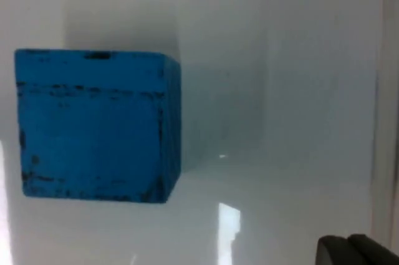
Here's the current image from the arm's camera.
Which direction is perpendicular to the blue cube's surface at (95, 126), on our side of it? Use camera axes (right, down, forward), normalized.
[-0.09, 0.03, -1.00]

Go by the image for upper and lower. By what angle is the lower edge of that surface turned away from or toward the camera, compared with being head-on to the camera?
away by 1 degree

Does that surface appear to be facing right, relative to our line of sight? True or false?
false

